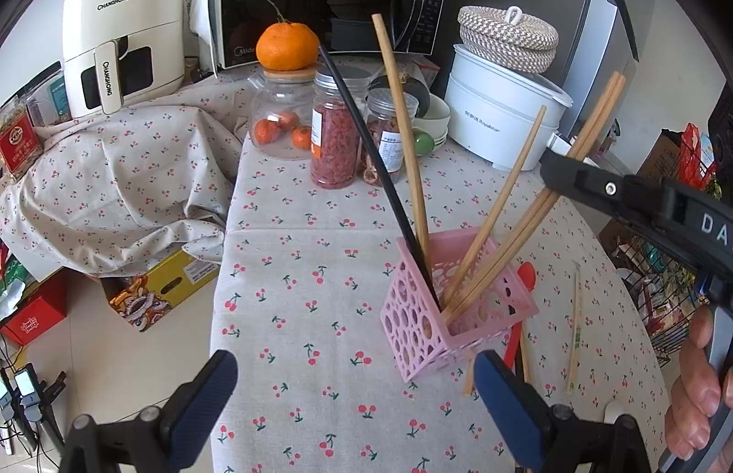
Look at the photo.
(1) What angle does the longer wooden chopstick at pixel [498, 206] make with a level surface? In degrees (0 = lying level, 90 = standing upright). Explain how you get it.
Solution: Ends: upper [544, 105]; lower [441, 304]
Axis, lower to upper (right, down, forward): (0.45, -0.88, -0.17)
Up: (0.14, -0.66, -0.74)
Result: 50 degrees
